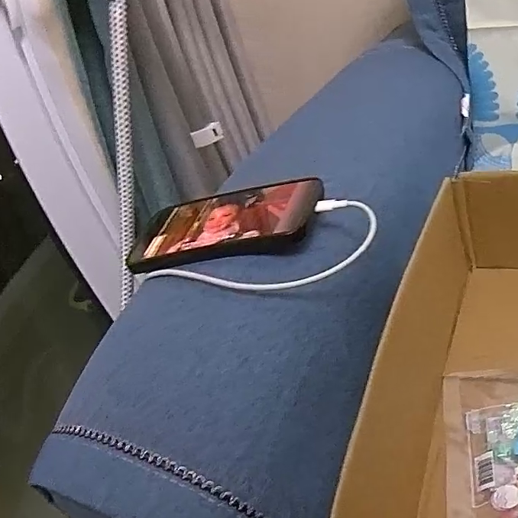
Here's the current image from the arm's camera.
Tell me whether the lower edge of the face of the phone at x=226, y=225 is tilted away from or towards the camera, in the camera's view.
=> Towards the camera.
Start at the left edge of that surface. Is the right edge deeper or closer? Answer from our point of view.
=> Closer.
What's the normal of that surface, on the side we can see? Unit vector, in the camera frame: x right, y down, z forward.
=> x=-0.35, y=-0.77, z=-0.54
